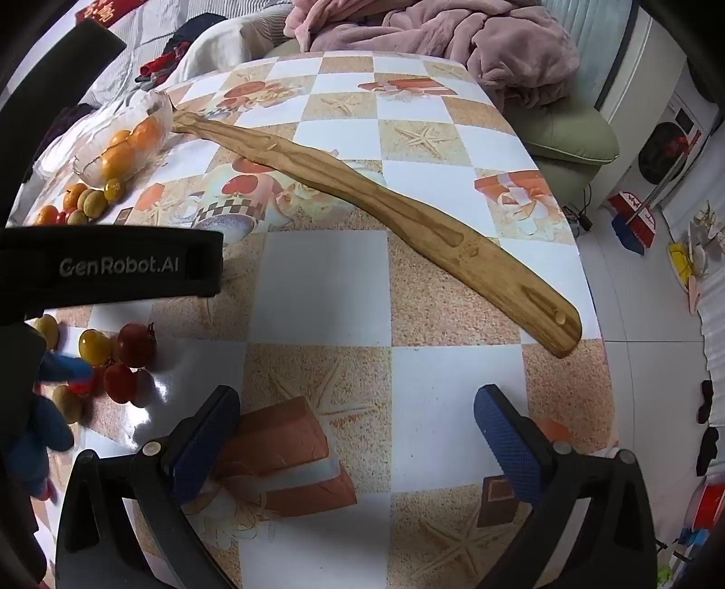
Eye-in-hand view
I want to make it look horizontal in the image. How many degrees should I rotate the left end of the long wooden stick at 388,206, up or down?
turn it down by 29 degrees

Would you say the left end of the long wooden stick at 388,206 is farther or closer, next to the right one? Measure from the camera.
farther

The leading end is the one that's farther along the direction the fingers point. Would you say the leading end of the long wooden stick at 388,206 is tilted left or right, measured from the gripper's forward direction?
left

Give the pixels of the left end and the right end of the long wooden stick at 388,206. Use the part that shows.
173,118 and 578,342

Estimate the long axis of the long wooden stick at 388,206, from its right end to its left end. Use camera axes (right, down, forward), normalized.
x=-0.79, y=-0.56, z=0.26

